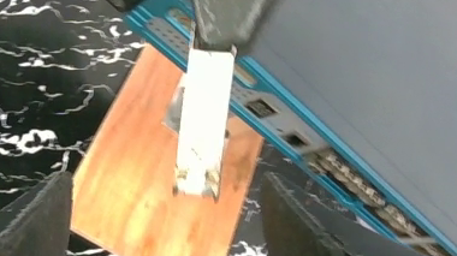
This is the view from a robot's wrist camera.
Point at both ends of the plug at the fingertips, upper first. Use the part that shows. (214, 42) and (194, 195)
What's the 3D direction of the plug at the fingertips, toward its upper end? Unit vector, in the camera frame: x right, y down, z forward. (0.13, -0.99, -0.02)
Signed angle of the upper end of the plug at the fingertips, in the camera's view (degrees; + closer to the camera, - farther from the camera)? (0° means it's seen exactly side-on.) 0
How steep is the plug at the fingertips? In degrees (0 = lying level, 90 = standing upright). 20°
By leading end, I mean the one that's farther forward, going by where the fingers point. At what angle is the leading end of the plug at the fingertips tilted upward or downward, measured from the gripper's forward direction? up by 41°
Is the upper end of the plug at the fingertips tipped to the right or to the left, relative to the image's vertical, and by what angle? right by 7°
